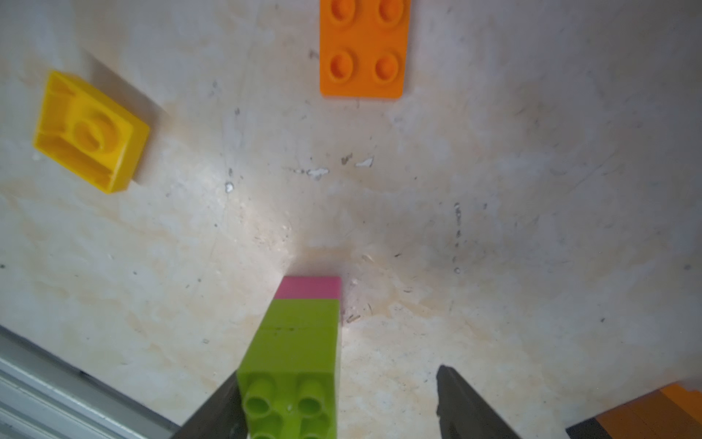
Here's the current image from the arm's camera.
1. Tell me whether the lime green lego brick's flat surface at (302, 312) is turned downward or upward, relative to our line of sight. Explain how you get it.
Normal (right, down, forward): [0.04, -0.97, -0.25]
Result: up
